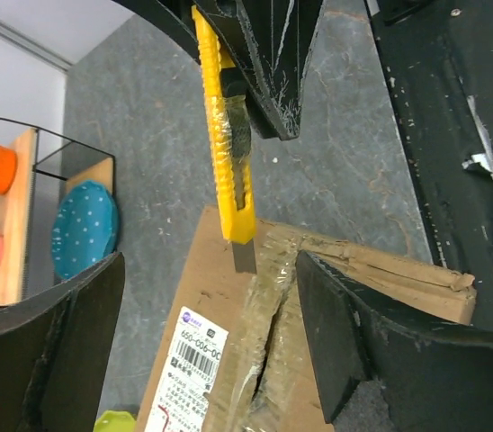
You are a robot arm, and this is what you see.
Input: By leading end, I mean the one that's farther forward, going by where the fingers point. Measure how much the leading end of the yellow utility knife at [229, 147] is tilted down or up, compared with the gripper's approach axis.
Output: 54 degrees up
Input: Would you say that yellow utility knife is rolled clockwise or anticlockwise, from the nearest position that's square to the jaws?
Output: anticlockwise
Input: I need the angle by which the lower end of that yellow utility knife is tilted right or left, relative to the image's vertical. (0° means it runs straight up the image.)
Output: 7 degrees right
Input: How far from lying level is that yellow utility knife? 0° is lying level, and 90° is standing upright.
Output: 27 degrees
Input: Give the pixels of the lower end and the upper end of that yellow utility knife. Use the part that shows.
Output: [244, 273] and [212, 3]
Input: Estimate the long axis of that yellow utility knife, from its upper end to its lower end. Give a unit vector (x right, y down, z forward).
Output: [0.11, 0.96, 0.26]
